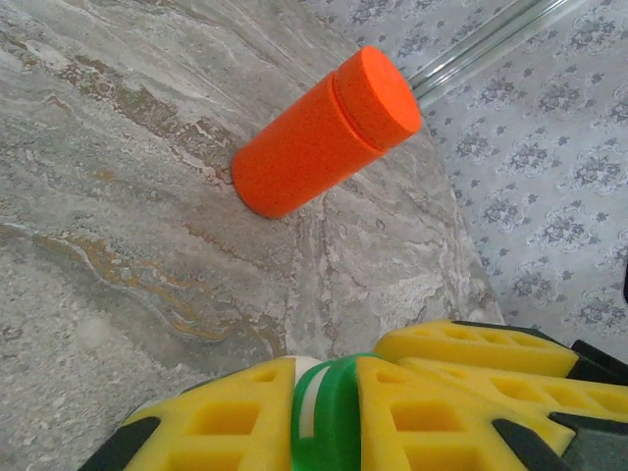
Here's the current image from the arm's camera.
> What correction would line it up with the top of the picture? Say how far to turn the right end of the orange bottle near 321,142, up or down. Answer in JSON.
{"turn": "down", "degrees": 38}
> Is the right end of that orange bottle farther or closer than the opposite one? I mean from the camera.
Closer
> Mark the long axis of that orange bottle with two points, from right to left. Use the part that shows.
403,78 and 244,201
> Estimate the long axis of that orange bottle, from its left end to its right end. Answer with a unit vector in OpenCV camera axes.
x=0.69, y=-0.40, z=-0.61
